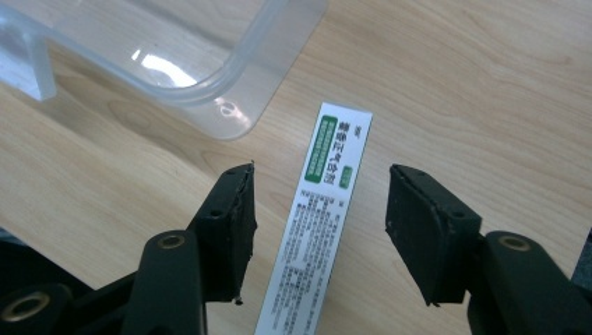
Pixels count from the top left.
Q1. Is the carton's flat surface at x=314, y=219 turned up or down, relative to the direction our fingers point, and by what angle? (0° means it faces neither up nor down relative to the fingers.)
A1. Up by 28°

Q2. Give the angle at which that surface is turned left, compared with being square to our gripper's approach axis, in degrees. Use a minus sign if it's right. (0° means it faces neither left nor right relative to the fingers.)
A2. 4

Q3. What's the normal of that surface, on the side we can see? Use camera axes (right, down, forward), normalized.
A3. x=-0.05, y=-0.18, z=-0.98

